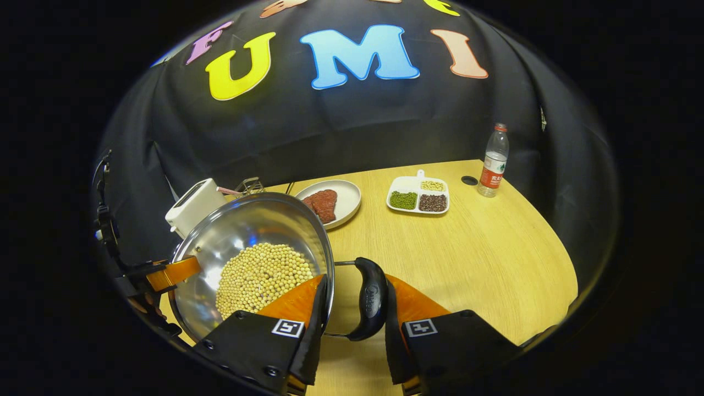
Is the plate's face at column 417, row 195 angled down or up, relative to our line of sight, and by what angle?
Up by 50°.
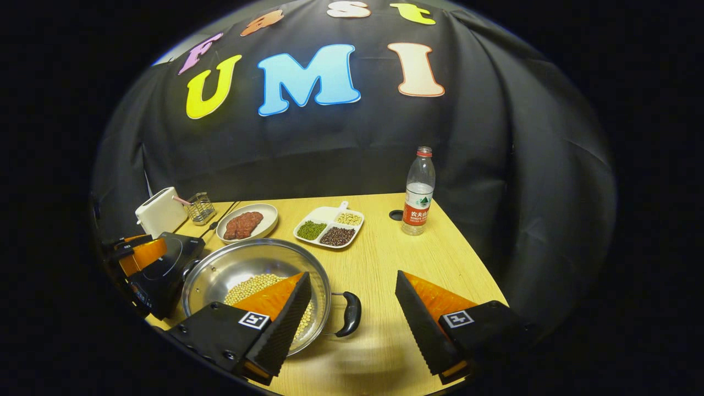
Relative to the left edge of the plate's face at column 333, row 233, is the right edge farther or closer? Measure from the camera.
Closer.
